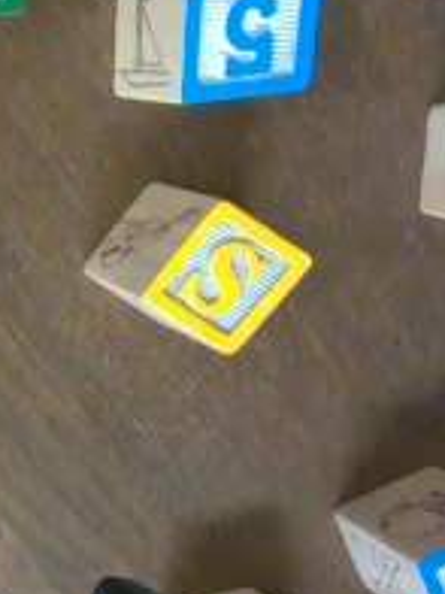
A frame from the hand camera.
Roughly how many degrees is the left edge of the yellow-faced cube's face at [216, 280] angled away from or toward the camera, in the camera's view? 32 deg toward.
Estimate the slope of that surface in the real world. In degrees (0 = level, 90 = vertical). 0 deg.
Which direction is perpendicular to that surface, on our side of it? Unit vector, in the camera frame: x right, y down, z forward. (0.51, 0.26, -0.82)
